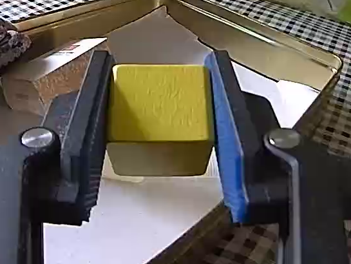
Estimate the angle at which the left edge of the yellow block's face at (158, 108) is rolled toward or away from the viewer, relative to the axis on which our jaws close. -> Away from the viewer by 1°
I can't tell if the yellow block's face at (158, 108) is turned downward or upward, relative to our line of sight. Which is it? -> Upward
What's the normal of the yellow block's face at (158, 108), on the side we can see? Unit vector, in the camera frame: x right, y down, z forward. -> (0.02, -0.34, -0.94)
